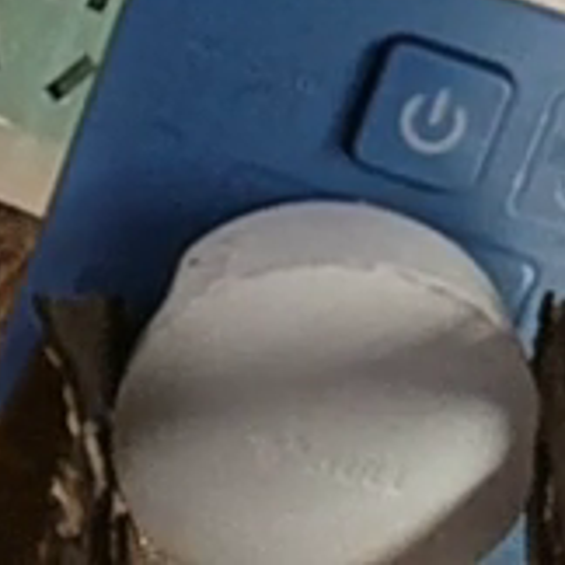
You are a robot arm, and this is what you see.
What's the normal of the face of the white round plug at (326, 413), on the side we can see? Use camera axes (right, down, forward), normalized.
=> [0.02, 0.28, -0.96]
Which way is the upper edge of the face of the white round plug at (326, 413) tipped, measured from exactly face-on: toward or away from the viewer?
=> toward the viewer
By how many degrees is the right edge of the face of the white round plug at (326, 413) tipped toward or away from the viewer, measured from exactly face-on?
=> away from the viewer by 3 deg
